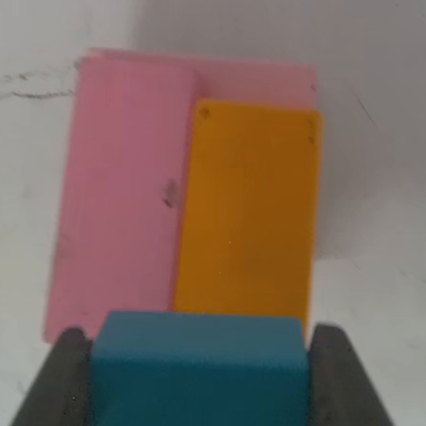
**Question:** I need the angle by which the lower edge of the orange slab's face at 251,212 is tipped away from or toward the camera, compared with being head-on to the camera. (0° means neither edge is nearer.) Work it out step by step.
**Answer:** Normal (right, down, forward): (-0.07, 0.10, -0.99)
Result: 6 deg away from the camera.

